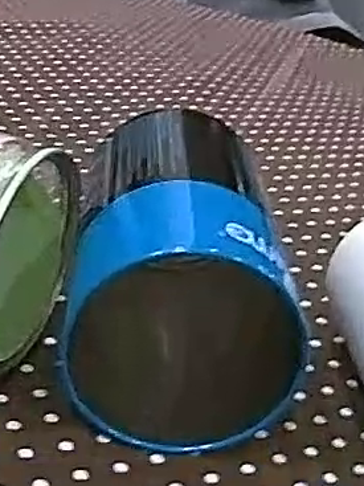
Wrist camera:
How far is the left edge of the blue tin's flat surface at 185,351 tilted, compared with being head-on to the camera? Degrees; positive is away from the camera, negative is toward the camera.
-4
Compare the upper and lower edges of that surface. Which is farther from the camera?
lower
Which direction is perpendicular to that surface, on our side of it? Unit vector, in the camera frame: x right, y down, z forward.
(0.06, 0.48, -0.88)
